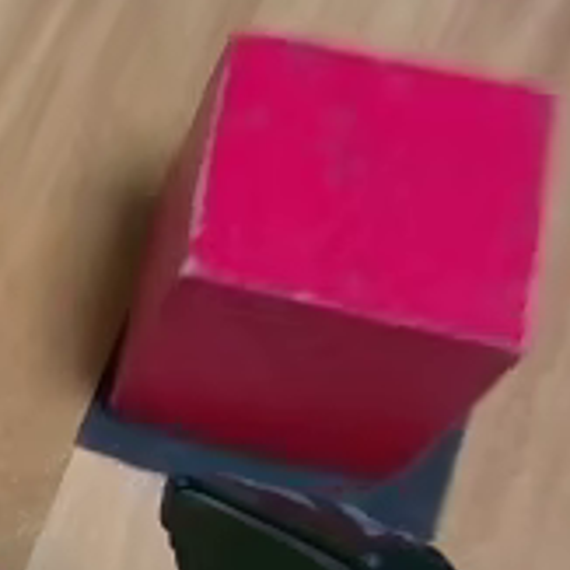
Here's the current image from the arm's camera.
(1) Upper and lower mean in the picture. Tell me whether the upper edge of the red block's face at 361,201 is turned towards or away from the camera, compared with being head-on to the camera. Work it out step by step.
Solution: Normal (right, down, forward): x=0.30, y=-0.49, z=-0.82
Result: away
